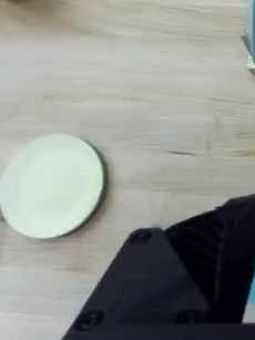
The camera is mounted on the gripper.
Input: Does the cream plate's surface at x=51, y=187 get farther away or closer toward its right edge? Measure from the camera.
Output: closer
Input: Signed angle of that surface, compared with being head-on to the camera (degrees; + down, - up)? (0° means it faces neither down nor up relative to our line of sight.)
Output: -13
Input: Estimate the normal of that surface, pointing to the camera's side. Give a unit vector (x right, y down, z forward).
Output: x=-0.52, y=-0.21, z=-0.83
